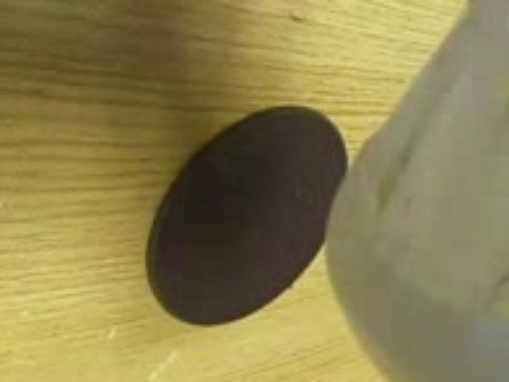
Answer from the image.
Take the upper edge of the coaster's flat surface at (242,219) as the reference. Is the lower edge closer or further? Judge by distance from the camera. further
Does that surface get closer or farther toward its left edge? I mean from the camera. closer
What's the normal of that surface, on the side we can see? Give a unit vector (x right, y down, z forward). x=0.71, y=0.47, z=-0.53
